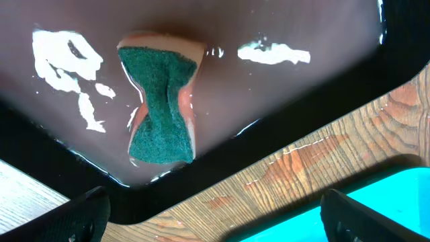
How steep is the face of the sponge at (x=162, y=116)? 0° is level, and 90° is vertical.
6°
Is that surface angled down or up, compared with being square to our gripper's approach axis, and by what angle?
down by 5°
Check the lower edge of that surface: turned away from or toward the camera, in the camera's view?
away
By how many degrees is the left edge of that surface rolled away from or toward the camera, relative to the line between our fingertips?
toward by 2°
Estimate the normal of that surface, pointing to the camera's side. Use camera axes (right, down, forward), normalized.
[0.03, 0.51, -0.86]
